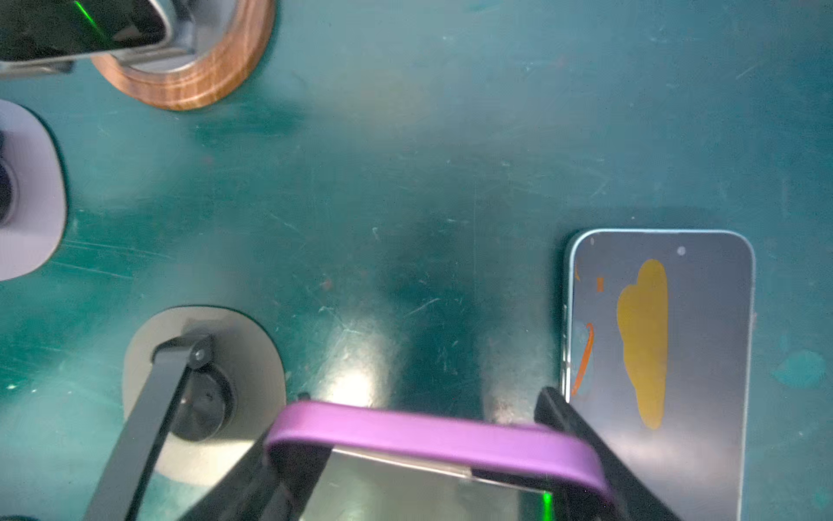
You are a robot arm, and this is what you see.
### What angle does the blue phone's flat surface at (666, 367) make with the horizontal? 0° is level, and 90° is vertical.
3°.

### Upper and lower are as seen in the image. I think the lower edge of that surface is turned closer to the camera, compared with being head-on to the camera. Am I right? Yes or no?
No.

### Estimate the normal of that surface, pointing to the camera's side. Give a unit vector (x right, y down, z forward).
x=-0.01, y=0.08, z=-1.00

